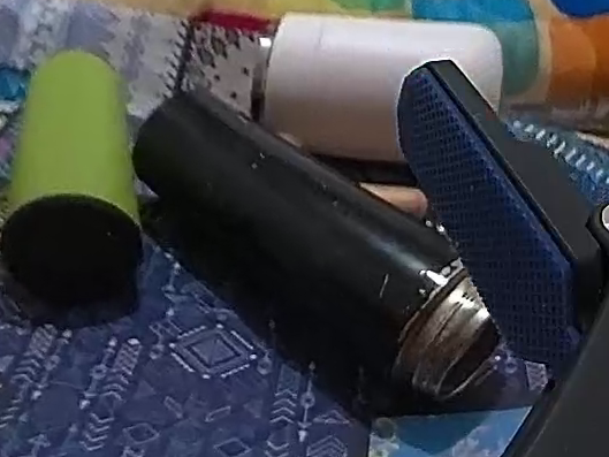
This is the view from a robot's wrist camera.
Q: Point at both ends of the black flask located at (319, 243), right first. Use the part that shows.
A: (489, 363) and (153, 112)
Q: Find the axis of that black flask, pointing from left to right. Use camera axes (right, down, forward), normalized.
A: (0.67, 0.53, -0.52)
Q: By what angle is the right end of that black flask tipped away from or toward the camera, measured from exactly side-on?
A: Toward the camera by 32°
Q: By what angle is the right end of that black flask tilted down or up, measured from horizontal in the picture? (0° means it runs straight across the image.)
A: Down by 37°
